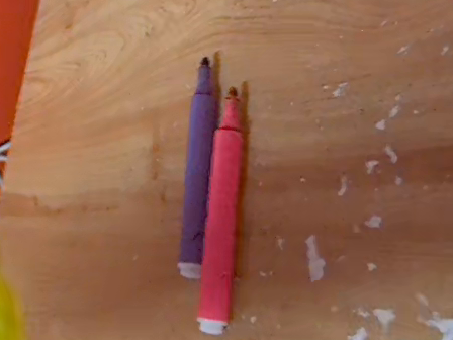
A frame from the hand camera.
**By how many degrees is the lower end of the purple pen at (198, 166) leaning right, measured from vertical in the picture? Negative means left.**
-5

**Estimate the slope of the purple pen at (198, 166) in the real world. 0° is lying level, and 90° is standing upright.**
1°

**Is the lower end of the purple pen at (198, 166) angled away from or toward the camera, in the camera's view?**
toward

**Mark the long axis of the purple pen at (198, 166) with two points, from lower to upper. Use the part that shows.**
(188, 278) and (208, 58)

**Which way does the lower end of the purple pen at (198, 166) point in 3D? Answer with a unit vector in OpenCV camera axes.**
x=-0.09, y=0.96, z=-0.27

